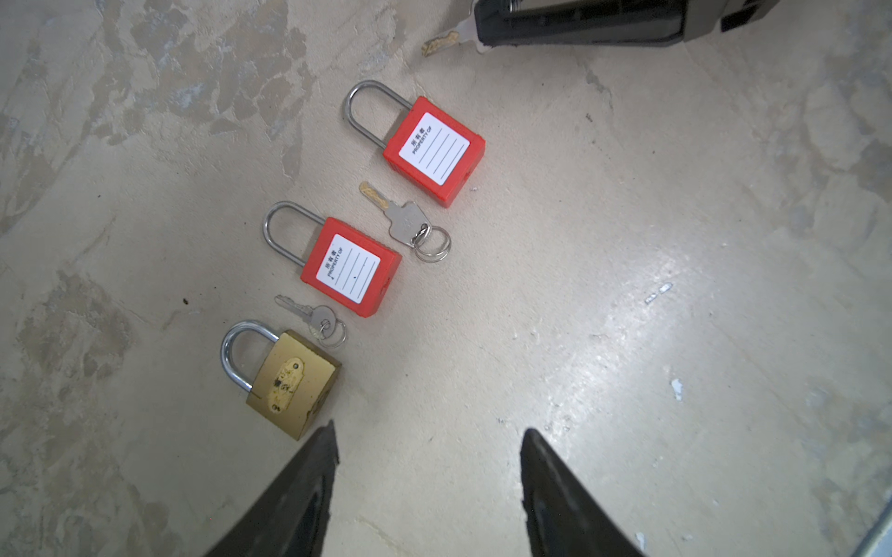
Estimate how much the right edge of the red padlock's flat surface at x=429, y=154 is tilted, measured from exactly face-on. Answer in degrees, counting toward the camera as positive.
8
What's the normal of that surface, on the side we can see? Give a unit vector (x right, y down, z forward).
[-0.07, -0.01, -1.00]
